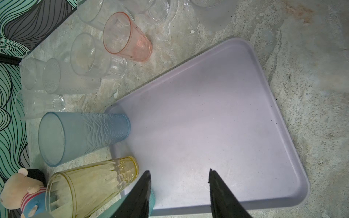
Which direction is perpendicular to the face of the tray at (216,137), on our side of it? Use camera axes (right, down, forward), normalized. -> x=-0.40, y=0.01, z=-0.92
